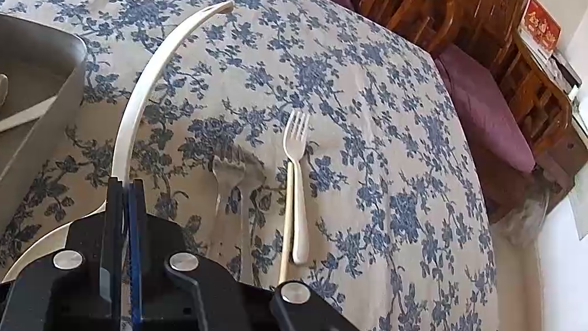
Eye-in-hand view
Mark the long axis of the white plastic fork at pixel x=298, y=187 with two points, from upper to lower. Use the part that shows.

x=291, y=110 and x=300, y=265

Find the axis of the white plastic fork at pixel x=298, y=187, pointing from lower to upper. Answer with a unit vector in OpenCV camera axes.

(-0.07, -0.76, 0.64)

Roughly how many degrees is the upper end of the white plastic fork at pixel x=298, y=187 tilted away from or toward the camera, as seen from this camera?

away by 38°

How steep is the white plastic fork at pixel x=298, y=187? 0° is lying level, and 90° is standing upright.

3°

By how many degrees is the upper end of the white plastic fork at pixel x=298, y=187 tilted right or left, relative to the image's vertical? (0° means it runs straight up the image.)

left by 3°

